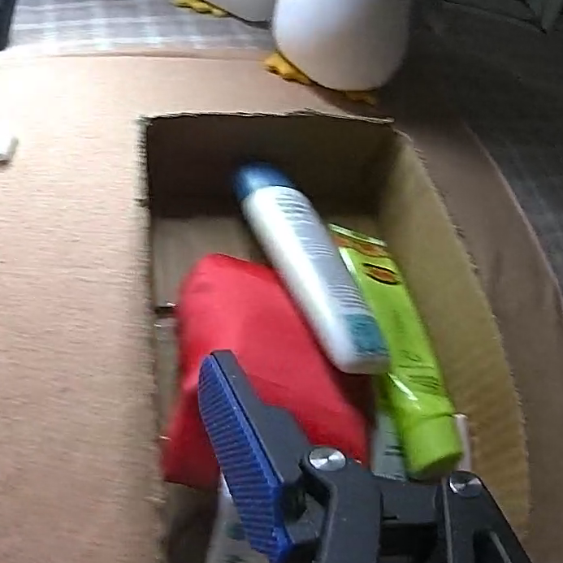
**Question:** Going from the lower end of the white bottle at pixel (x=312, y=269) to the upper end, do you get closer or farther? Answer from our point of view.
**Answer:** farther

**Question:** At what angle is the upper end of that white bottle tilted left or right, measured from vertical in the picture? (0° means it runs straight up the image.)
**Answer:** left by 29°

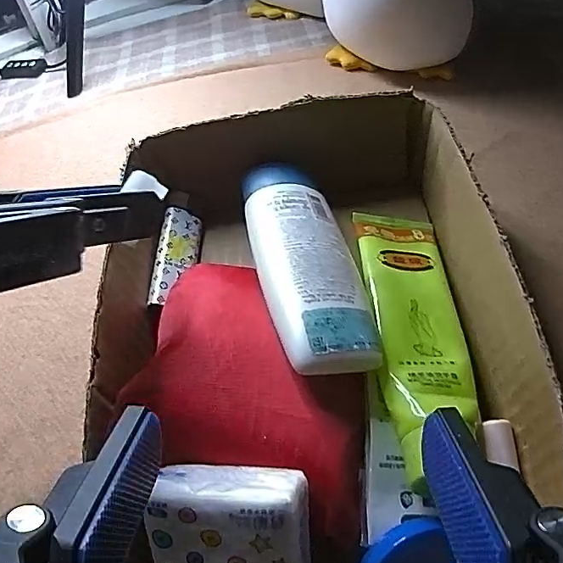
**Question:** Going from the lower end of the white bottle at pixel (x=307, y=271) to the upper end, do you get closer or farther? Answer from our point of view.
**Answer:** farther

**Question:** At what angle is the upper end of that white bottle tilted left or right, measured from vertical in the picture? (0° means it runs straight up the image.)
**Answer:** left by 18°

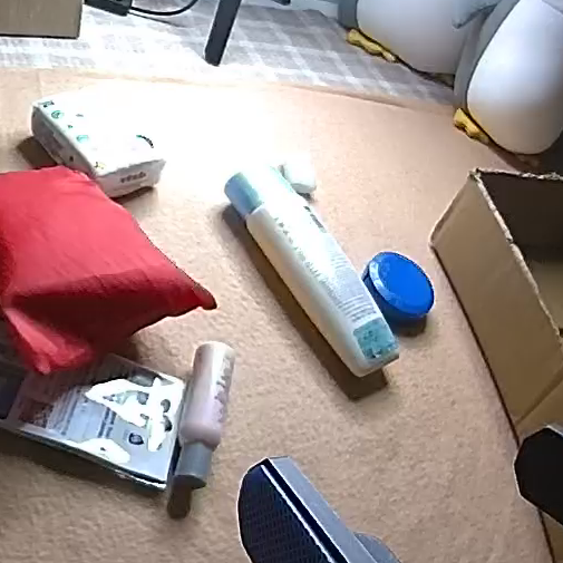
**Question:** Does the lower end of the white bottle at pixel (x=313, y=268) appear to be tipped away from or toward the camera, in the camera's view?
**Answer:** toward

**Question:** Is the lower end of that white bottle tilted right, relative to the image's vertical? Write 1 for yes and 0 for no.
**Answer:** 1

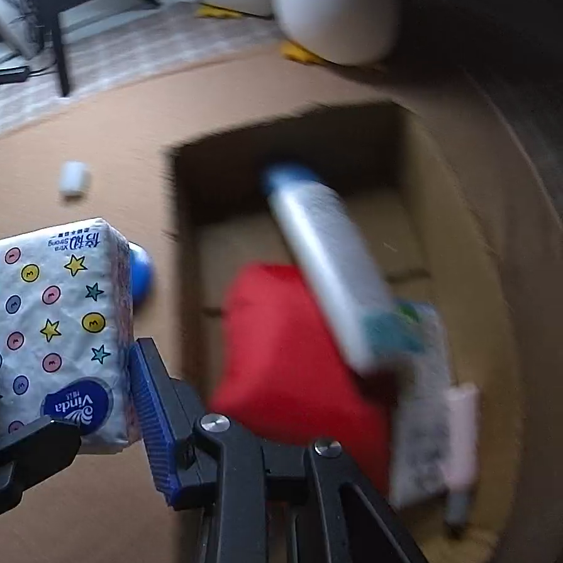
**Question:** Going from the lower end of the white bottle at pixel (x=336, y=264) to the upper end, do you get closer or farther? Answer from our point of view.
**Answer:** farther

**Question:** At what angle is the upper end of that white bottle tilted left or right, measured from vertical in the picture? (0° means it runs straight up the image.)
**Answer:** left by 26°

